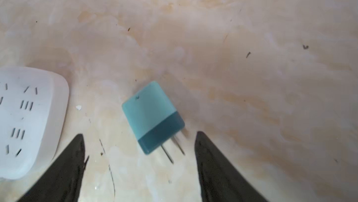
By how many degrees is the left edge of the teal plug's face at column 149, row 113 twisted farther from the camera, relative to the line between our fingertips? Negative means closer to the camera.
17
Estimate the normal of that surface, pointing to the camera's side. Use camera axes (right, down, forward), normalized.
[-0.07, -0.13, -0.99]
